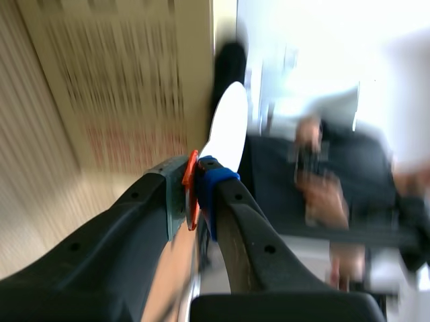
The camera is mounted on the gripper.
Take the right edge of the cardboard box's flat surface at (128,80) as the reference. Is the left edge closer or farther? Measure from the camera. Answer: farther
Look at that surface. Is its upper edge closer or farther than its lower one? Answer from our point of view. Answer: closer
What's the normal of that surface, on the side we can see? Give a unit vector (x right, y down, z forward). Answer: x=-0.20, y=0.57, z=-0.80
